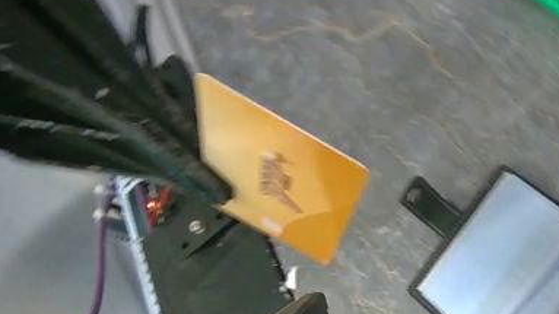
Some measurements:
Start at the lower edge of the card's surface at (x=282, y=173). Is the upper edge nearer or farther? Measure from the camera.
nearer
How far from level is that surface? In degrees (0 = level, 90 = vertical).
61°
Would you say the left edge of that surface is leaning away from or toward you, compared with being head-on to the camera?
away from me
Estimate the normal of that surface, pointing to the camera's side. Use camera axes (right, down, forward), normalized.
x=-0.56, y=0.66, z=-0.50
